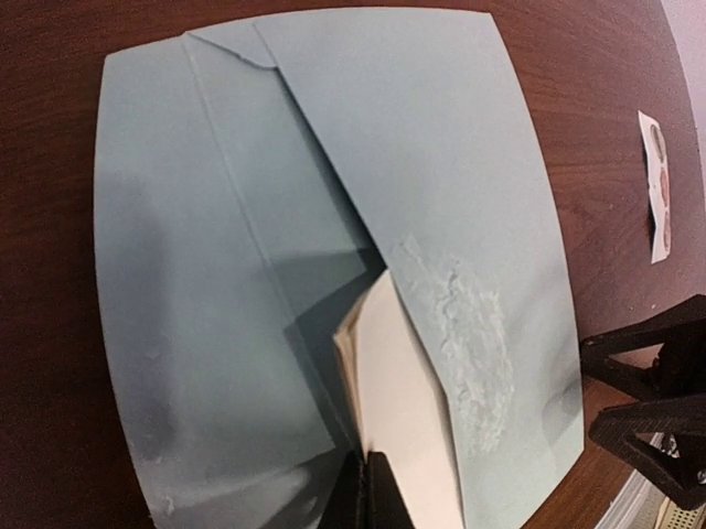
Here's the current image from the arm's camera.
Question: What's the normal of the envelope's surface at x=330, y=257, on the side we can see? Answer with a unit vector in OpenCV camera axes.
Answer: x=0.48, y=0.03, z=-0.87

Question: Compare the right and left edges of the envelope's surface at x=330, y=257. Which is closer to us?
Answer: The left edge.

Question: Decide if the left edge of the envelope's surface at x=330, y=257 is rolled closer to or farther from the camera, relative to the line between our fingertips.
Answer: Closer.

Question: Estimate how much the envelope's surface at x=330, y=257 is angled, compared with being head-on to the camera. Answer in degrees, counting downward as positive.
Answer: 1

